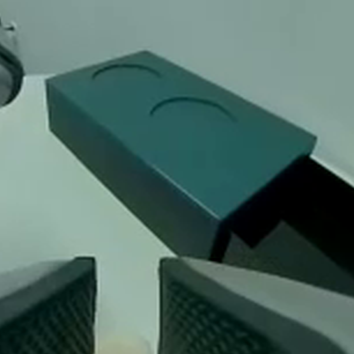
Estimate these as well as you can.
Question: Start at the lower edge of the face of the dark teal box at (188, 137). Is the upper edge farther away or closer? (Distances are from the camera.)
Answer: Farther away

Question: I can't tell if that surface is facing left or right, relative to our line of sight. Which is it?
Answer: Right

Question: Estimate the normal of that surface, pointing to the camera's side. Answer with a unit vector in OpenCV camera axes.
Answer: [0.12, -0.72, -0.68]

